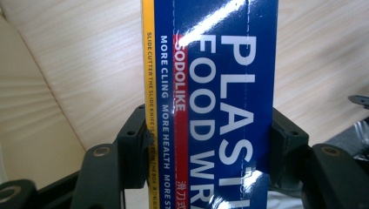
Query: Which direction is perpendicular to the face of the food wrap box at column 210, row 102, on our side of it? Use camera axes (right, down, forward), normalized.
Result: (0.07, 0.15, -0.99)
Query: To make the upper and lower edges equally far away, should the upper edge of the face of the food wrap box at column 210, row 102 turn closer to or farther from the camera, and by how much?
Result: turn it farther from the camera by 8°
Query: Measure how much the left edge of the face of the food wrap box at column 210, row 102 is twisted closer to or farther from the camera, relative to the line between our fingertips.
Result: closer by 4°
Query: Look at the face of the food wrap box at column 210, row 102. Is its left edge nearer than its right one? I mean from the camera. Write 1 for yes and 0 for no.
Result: 1
